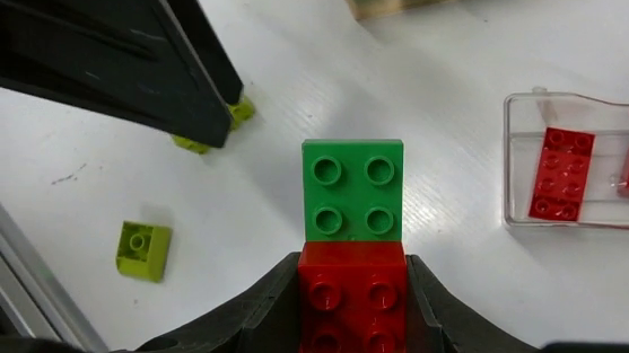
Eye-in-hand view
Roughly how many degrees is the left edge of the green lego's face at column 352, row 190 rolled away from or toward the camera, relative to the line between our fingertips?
Toward the camera by 1°
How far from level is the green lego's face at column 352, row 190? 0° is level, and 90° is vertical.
23°
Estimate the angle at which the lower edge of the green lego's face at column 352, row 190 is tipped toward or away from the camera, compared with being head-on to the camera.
Away from the camera by 9°
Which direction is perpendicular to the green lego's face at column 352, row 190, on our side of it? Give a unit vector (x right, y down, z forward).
[-0.12, 0.13, -0.98]
